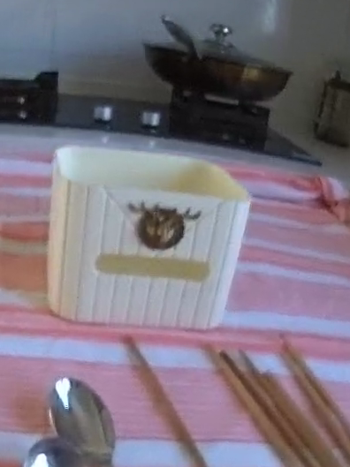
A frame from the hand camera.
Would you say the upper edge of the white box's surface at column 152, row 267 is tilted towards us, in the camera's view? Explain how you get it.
Normal (right, down, forward): (0.22, 0.39, -0.90)
Result: yep
